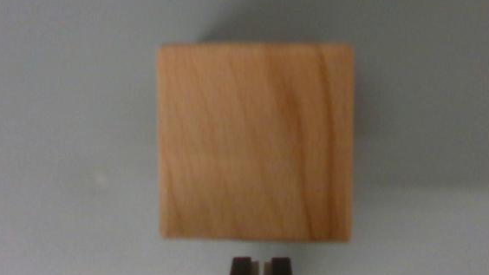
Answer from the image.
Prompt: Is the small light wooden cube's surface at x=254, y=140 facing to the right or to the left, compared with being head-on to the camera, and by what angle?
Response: left by 2°

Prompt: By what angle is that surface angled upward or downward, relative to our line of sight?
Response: down by 9°

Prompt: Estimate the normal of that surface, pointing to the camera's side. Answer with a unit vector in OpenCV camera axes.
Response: (-0.06, 0.15, -0.99)

